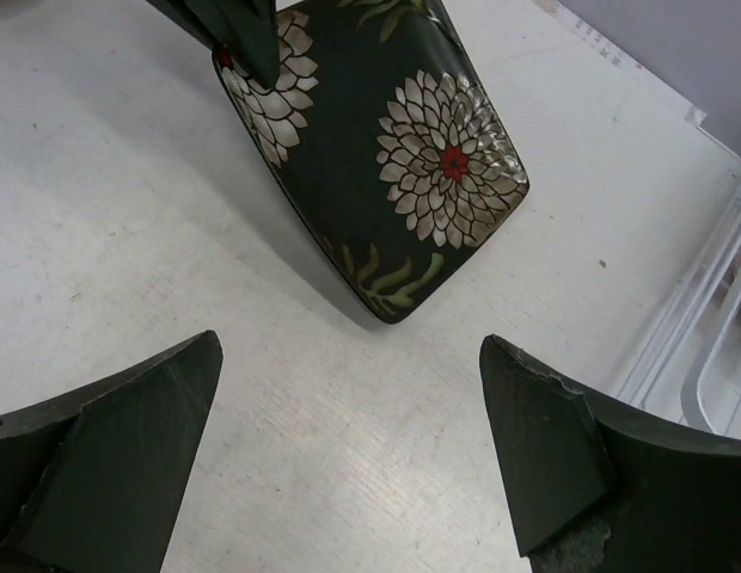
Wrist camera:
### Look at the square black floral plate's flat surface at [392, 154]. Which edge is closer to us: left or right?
Left.

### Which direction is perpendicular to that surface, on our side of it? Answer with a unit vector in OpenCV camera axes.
[0.29, 0.00, -0.96]

